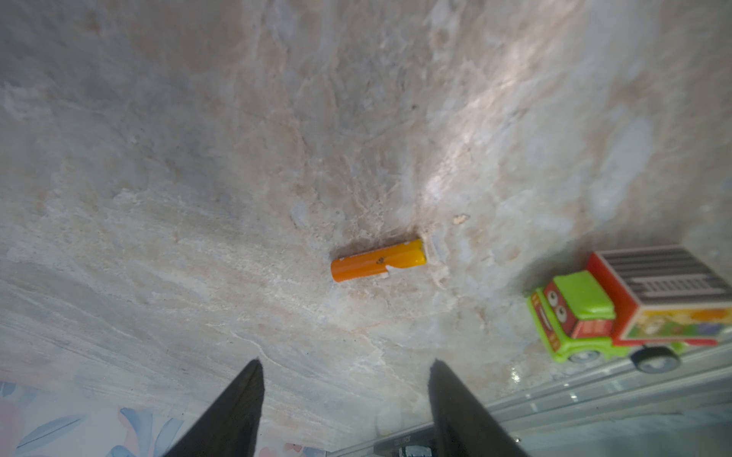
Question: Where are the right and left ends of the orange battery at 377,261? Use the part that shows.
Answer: 423,250 and 331,273

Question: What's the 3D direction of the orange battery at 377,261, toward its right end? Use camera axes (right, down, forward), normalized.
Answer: (0.91, -0.26, -0.33)

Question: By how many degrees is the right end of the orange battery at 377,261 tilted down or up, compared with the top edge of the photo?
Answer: up by 14 degrees

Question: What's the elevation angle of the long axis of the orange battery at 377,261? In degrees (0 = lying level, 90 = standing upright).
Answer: 0 degrees

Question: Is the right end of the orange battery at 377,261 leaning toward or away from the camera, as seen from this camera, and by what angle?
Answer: toward by 19 degrees

